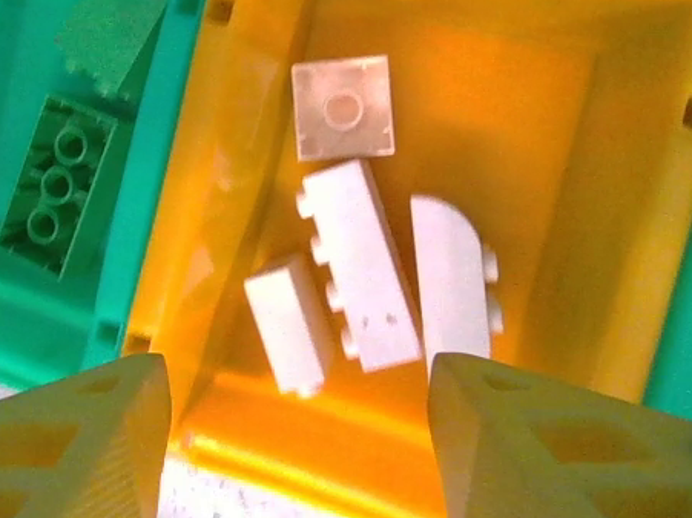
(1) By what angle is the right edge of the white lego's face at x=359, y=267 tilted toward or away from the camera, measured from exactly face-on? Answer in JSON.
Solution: {"direction": "toward", "degrees": 6}
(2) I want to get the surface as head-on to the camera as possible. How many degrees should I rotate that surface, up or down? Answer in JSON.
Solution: {"turn": "up", "degrees": 11}
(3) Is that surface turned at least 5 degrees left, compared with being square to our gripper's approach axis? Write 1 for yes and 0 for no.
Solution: 1
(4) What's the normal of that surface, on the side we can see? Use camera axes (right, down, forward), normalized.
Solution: [-0.13, 0.17, -0.98]
